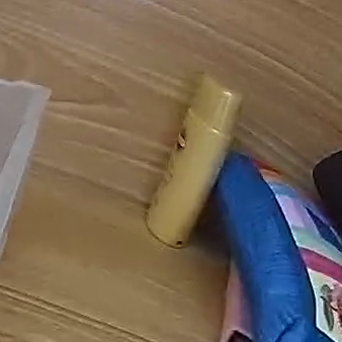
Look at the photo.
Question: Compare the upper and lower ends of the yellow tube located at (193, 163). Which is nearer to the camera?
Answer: The upper end.

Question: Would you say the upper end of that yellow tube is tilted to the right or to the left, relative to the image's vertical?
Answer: To the right.

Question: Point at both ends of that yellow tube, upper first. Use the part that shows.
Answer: (223, 82) and (160, 243)

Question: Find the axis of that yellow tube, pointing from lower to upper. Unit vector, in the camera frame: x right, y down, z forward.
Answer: (0.39, -0.88, -0.28)

